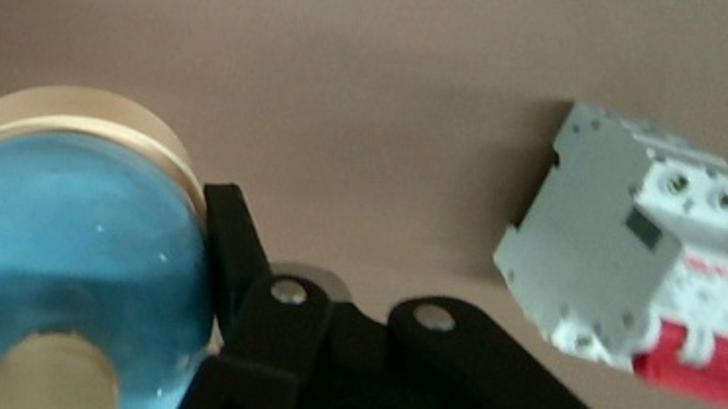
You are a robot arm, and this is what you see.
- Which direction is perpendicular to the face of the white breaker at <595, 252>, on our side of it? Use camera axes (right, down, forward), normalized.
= [-0.82, -0.17, -0.54]
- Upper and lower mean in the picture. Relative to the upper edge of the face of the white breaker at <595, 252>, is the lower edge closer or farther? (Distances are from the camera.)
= Closer.
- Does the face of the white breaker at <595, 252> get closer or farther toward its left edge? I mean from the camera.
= Farther.
